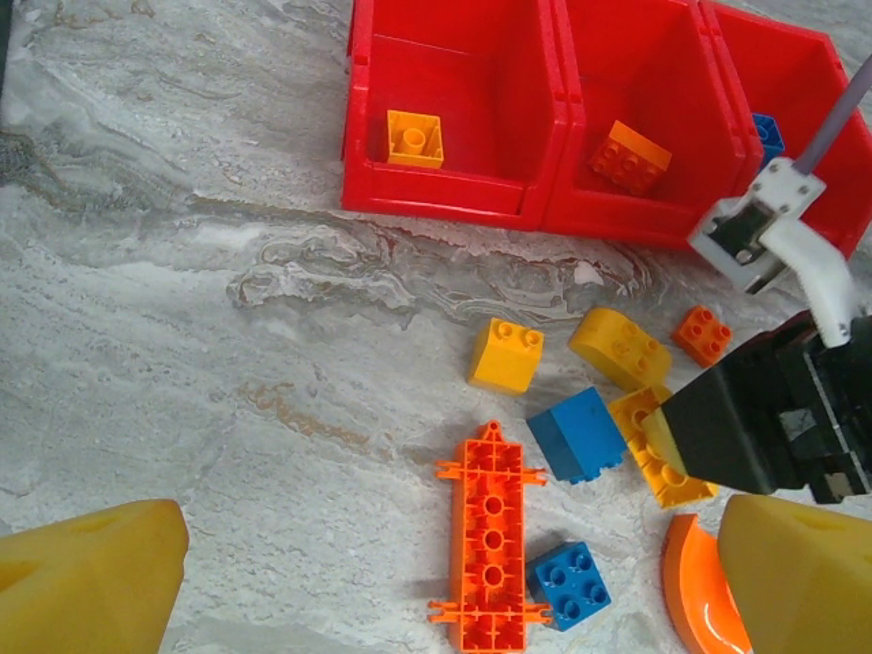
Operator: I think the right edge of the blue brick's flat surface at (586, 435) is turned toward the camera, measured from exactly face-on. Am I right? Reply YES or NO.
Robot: NO
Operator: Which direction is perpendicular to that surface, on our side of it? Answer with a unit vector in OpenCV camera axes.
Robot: (0.22, -0.35, -0.91)
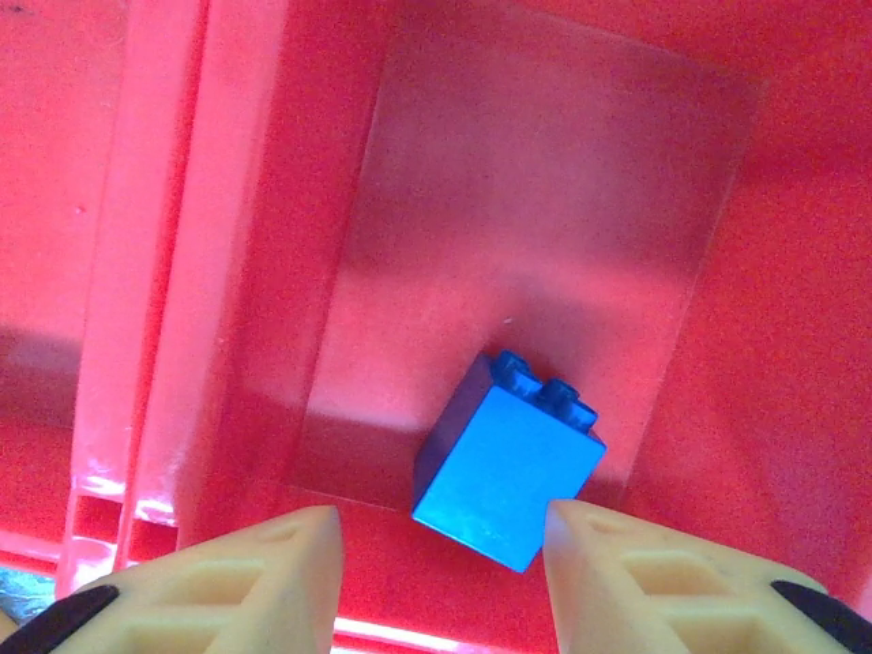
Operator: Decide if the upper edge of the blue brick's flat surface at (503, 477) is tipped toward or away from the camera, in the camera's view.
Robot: toward
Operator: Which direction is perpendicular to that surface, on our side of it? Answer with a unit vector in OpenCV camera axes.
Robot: (0.03, 0.20, -0.98)
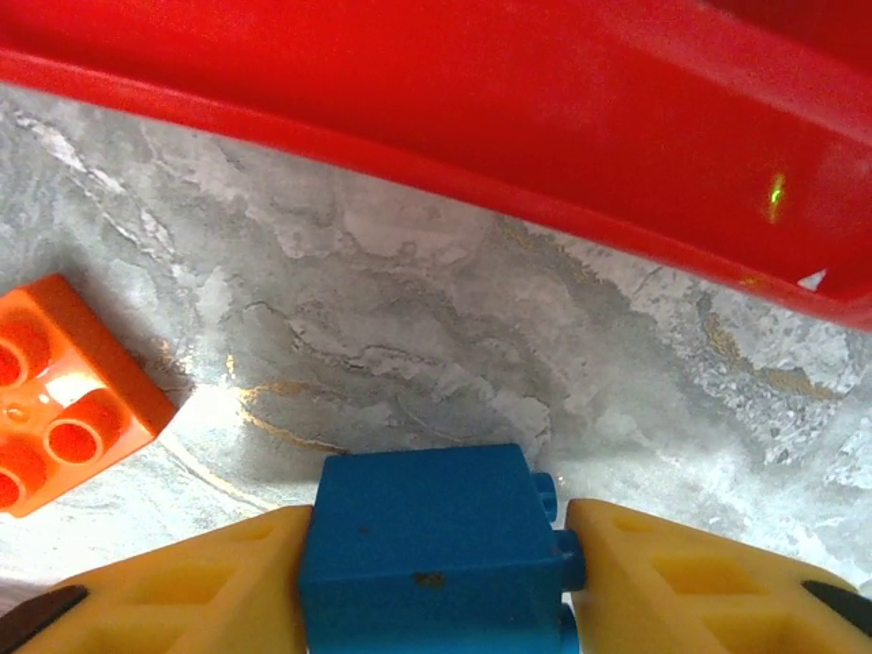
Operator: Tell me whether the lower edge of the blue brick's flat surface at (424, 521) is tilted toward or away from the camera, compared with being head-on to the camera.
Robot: toward
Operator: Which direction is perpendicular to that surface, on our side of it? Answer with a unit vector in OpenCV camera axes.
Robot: (-0.04, -0.94, -0.35)
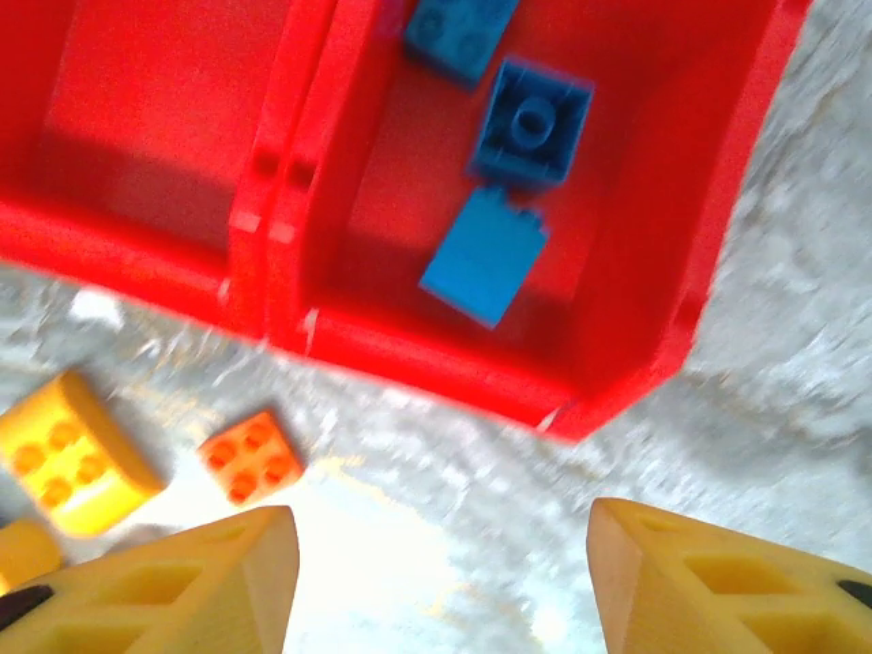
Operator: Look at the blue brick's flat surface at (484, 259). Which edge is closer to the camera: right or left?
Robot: left
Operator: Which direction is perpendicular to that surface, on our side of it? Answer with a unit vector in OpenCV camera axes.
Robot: (0.08, 0.10, -0.99)
